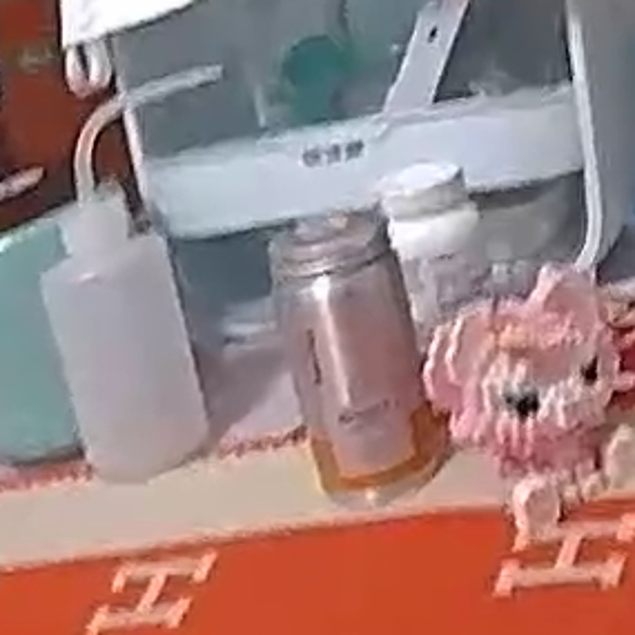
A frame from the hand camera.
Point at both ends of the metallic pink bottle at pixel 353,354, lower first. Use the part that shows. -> 388,490 and 320,218
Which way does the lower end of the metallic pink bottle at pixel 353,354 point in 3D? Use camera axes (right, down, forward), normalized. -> x=0.27, y=0.93, z=0.26
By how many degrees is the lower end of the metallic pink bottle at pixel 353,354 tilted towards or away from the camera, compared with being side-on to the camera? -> Away by 17 deg.
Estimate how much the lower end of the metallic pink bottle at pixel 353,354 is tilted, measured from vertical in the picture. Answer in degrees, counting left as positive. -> -14
